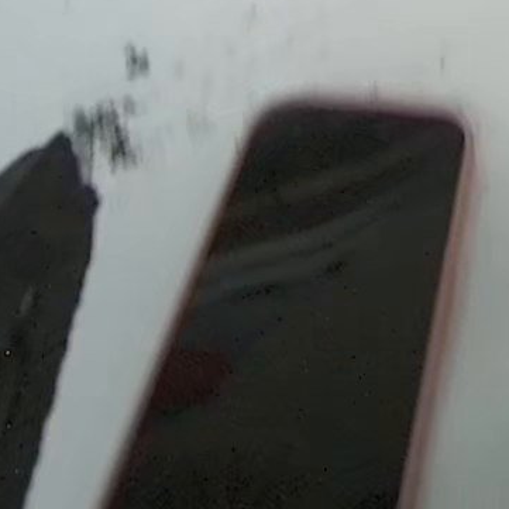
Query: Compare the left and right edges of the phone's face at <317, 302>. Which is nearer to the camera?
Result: Right.
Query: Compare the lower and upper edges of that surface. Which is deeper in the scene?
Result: Upper.
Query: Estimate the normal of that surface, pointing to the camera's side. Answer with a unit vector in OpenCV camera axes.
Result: [-0.21, -0.52, -0.83]
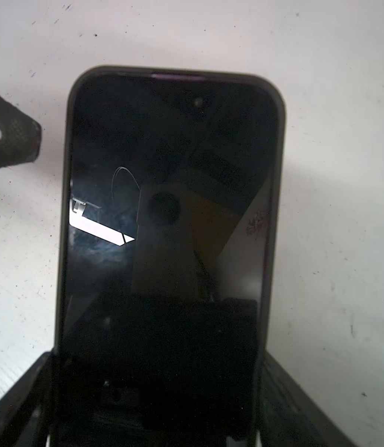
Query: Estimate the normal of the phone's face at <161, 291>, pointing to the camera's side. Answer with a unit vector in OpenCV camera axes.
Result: [0.13, 0.03, -0.99]
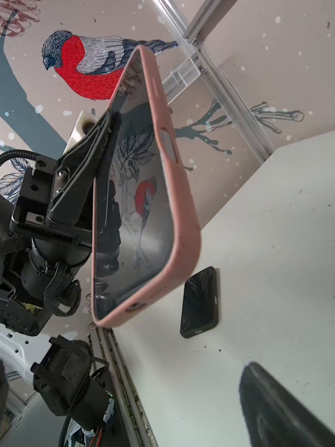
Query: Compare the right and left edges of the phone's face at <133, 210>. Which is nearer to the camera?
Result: Right.
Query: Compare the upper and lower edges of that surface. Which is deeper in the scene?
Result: Upper.
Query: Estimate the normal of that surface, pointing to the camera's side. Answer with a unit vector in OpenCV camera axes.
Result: [-0.81, -0.25, -0.53]
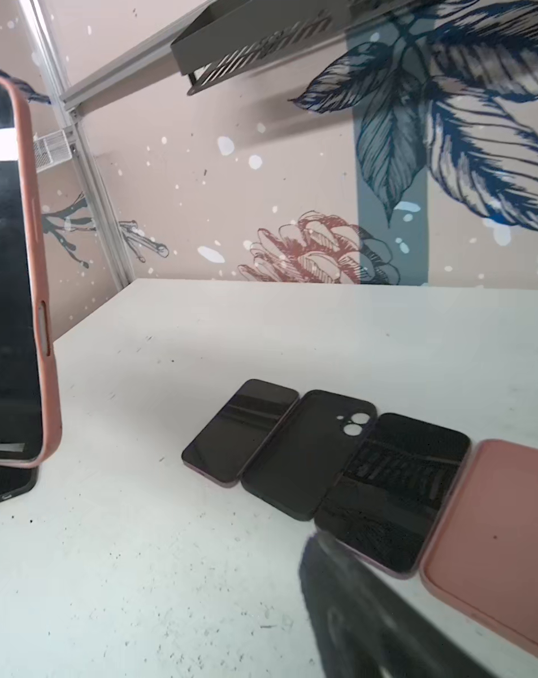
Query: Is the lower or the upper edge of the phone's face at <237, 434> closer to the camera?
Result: Lower.
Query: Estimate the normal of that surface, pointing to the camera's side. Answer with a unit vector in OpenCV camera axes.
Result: [-0.16, -0.82, -0.54]
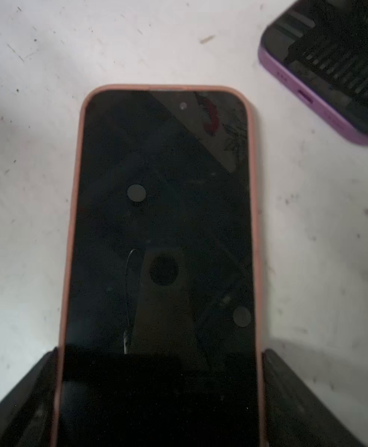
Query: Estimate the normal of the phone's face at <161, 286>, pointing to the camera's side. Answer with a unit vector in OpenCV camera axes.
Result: [0.06, -0.20, -0.98]
